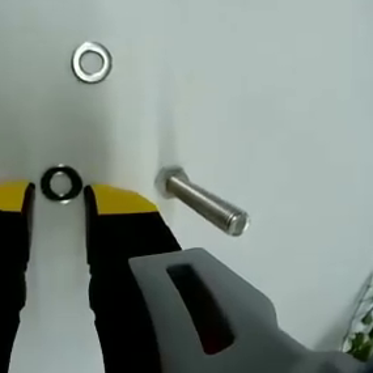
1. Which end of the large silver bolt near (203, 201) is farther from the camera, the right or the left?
the left end
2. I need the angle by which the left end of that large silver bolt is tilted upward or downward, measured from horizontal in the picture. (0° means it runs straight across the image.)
upward by 32°
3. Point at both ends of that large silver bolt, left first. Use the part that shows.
(159, 173) and (246, 228)
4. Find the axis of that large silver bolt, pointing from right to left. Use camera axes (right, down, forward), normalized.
[-0.45, -0.27, 0.85]
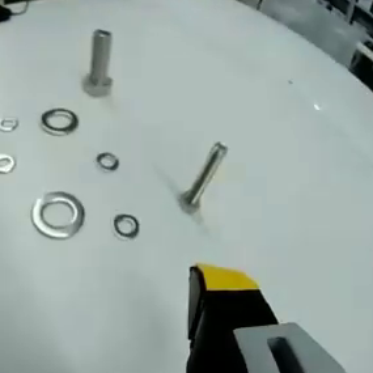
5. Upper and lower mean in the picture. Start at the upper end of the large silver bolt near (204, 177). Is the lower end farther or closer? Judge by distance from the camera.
farther
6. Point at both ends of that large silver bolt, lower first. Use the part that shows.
(184, 209) and (222, 144)
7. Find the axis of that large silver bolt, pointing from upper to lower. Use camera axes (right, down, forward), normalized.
[-0.35, 0.60, 0.72]
